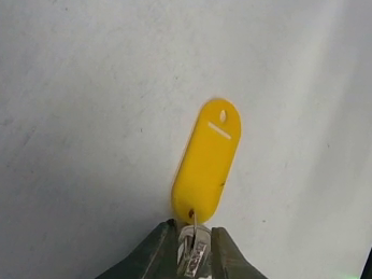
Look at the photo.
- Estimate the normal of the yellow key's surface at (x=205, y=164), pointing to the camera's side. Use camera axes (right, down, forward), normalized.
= [0.61, 0.00, -0.79]
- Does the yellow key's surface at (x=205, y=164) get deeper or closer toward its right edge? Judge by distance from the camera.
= Deeper.
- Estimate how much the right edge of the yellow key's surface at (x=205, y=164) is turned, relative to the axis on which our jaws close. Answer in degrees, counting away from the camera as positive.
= 41
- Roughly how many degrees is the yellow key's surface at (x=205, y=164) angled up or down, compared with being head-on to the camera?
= 3 degrees down.
